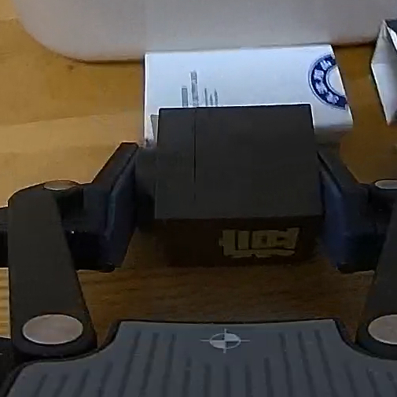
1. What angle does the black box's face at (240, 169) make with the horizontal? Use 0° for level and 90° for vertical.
3°
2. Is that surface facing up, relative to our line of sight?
Yes
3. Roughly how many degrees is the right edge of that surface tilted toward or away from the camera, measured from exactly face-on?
1° toward the camera
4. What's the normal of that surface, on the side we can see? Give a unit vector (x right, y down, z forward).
(-0.08, -0.46, -0.88)
